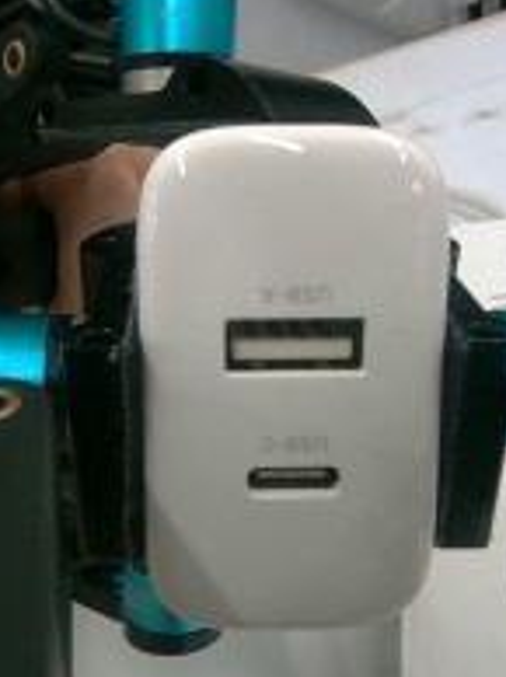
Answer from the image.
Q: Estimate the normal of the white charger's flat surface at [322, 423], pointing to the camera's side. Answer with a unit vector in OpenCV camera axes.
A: (0.13, 0.14, -0.98)
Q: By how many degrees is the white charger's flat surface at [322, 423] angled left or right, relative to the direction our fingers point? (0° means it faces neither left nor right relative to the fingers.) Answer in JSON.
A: {"direction": "right", "degrees": 3}
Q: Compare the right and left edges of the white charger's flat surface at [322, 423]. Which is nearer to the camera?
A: left
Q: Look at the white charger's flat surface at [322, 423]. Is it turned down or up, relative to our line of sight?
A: down
